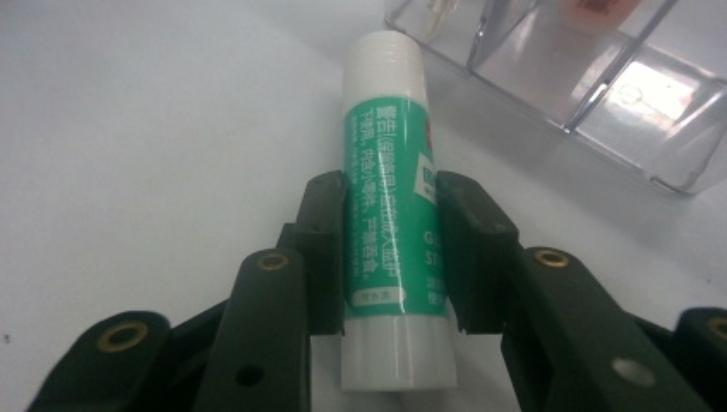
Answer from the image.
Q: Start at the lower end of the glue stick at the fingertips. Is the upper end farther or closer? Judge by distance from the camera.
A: farther
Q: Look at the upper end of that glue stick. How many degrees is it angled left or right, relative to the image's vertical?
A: 2 degrees left
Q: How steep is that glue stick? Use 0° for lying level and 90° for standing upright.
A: 6 degrees
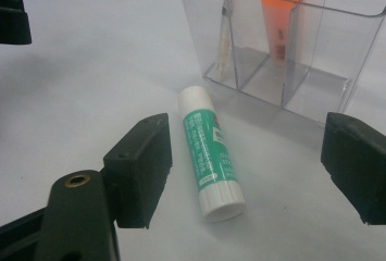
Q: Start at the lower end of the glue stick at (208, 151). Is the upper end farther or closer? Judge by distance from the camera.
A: farther
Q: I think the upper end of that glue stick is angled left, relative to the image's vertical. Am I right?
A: yes
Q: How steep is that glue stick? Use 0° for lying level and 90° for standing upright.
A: 1 degree
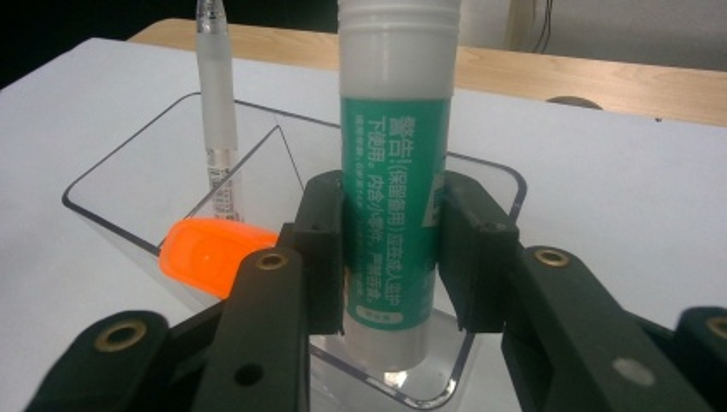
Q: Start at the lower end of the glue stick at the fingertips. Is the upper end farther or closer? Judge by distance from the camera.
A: closer
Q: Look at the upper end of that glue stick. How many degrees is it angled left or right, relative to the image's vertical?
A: 3 degrees right
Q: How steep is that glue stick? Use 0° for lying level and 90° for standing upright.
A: 57 degrees
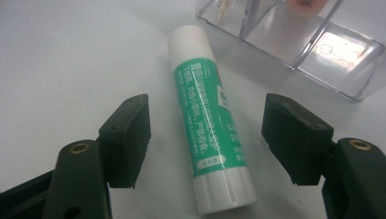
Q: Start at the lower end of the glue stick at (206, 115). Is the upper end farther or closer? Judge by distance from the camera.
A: farther
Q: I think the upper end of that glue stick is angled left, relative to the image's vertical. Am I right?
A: yes
